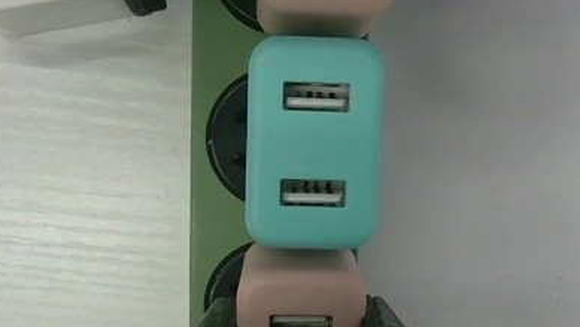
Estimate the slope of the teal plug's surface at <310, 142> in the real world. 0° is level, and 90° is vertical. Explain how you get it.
Normal (right, down, forward): x=0.05, y=0.02, z=-1.00
Up: x=0.05, y=0.05, z=-1.00
Result: 2 degrees
